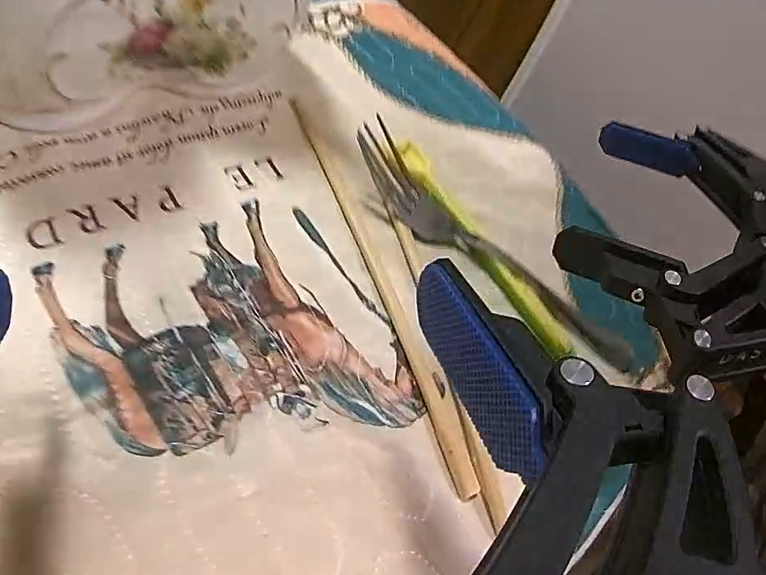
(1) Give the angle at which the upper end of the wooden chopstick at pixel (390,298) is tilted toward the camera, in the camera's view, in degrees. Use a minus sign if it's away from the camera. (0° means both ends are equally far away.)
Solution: -21
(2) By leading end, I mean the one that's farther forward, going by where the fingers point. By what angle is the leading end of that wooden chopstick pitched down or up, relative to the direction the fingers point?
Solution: up by 30°
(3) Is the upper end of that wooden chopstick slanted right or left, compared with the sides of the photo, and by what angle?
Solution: left by 24°
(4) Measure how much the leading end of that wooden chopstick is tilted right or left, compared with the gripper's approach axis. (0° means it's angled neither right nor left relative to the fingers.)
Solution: left by 15°
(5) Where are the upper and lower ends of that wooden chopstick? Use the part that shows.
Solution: (293,99) and (473,497)
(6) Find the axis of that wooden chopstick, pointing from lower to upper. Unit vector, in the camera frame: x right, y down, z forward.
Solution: [-0.41, -0.85, 0.33]
